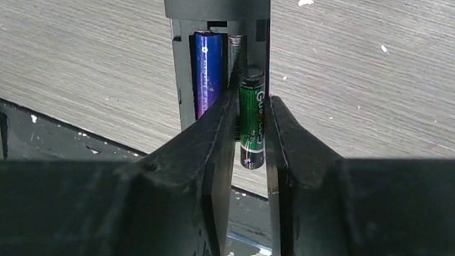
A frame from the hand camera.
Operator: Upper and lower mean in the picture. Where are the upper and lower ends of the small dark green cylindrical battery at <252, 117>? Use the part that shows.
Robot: <252, 67> and <252, 169>
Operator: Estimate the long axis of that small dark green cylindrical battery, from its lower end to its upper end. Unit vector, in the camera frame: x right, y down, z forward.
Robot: x=-0.02, y=-0.94, z=-0.35
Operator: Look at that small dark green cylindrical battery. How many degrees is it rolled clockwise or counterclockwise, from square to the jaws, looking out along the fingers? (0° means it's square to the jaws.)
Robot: 0 degrees
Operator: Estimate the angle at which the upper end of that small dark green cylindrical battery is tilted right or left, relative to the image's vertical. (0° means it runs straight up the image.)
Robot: 0 degrees
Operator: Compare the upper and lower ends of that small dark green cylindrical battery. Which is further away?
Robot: The lower end
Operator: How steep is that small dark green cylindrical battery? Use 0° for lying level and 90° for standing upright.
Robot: 15 degrees
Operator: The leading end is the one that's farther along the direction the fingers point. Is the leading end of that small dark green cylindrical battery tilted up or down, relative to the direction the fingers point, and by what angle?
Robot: Up by 50 degrees
